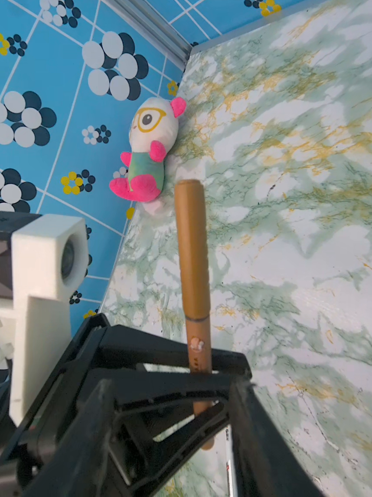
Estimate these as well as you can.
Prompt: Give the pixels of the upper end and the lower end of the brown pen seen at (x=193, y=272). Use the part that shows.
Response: (x=188, y=179) and (x=200, y=373)

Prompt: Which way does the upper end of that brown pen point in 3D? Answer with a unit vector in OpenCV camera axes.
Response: x=-0.07, y=-0.90, z=-0.43

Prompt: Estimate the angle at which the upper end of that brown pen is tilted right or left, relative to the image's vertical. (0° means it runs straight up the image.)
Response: Left by 4°

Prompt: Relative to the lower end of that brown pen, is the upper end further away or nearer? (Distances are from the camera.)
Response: Nearer

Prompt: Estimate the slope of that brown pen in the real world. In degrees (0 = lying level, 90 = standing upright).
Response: 33°

